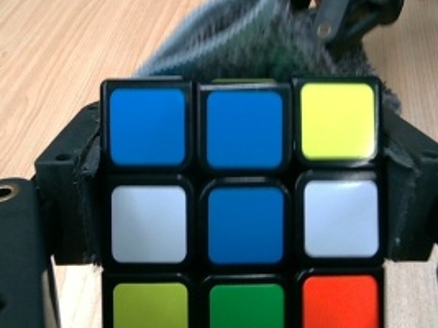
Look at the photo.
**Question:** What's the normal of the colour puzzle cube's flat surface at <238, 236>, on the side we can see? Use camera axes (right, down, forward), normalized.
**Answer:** (0.03, 0.07, -1.00)

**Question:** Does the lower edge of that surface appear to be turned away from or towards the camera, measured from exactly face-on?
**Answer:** away

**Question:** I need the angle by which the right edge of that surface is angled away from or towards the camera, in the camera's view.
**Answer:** 5° away

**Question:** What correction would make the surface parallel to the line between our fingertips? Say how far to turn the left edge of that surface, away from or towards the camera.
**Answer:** 0°

